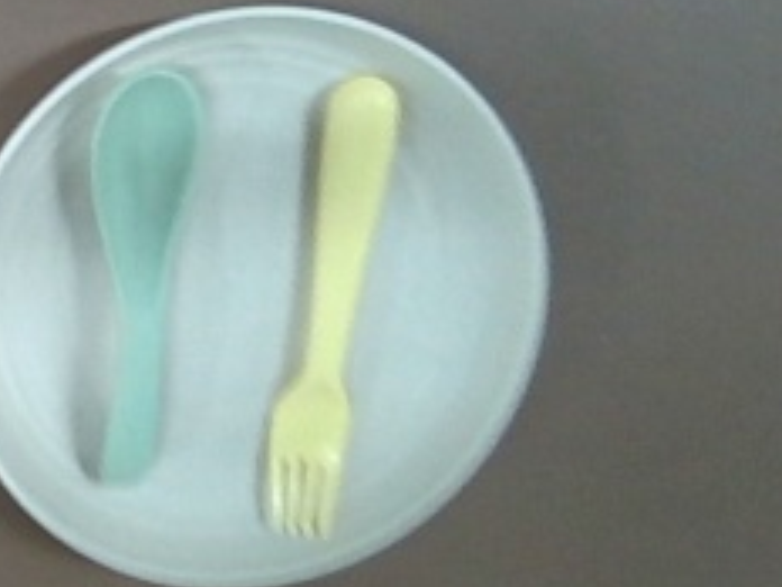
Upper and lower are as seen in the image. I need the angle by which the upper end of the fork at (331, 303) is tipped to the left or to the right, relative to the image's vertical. 9° right
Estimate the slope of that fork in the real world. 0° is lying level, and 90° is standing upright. 2°
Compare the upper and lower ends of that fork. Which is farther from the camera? lower
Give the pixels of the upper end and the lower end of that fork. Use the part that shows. (367, 75) and (293, 534)
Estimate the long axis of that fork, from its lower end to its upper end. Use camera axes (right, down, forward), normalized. x=0.17, y=-0.95, z=-0.26
